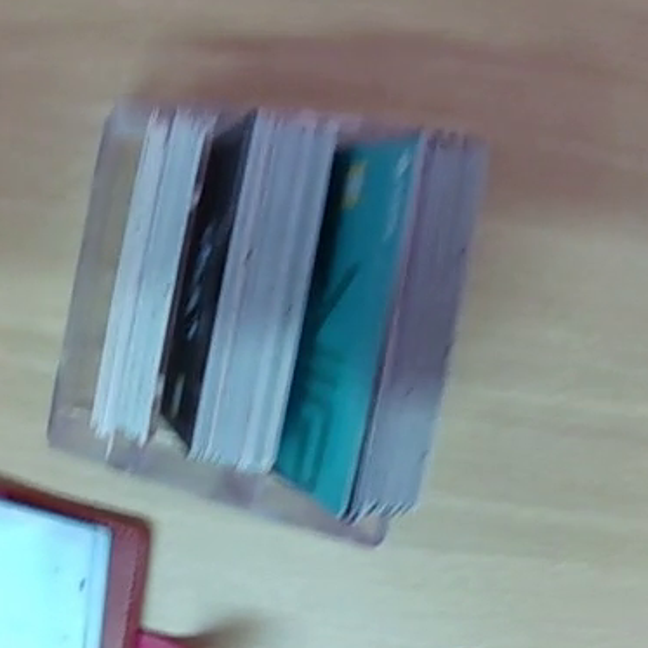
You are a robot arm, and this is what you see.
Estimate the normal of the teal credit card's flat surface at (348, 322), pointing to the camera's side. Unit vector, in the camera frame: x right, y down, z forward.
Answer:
x=-0.86, y=-0.16, z=-0.48
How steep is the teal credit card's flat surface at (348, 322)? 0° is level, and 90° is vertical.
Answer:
57 degrees
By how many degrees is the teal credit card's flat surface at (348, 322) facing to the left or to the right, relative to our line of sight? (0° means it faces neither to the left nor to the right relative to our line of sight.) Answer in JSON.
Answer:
{"direction": "left", "degrees": 59}
